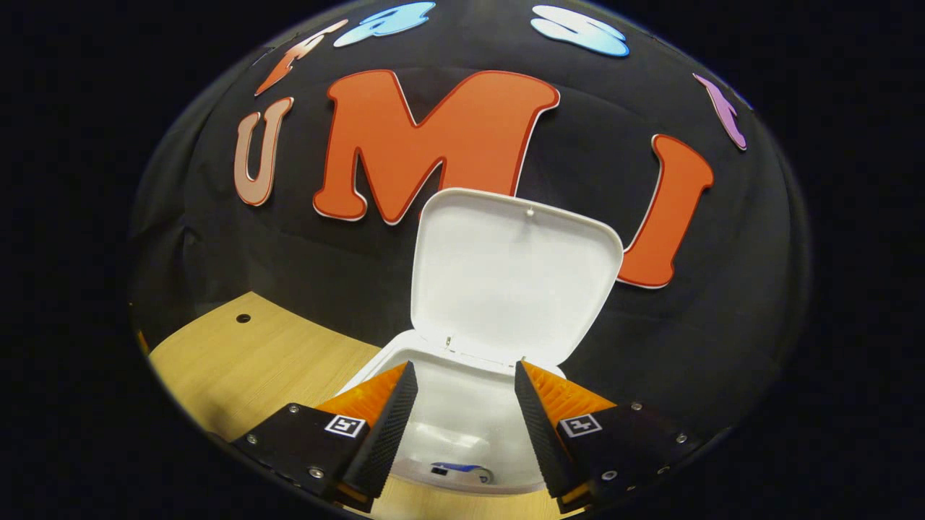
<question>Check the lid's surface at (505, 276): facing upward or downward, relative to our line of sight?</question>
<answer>down</answer>
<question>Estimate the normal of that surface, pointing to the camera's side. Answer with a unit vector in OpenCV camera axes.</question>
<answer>[-0.29, 0.27, -0.92]</answer>
